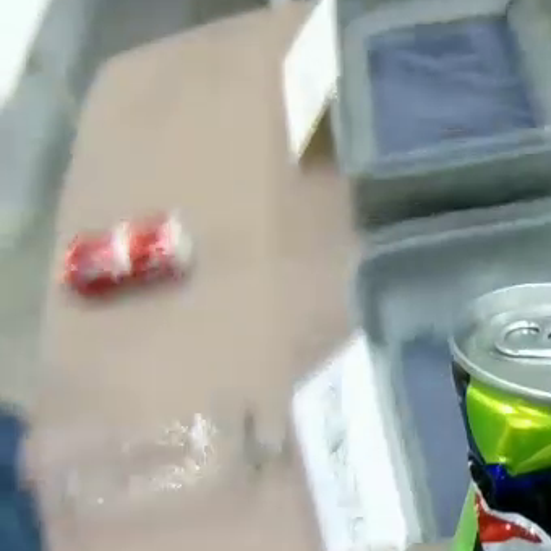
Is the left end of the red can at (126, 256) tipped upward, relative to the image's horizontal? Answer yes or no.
no
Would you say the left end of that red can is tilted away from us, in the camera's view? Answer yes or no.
yes
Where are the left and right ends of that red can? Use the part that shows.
(62, 272) and (190, 241)
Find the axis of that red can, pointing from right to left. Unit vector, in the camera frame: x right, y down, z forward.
[-0.97, 0.15, 0.18]
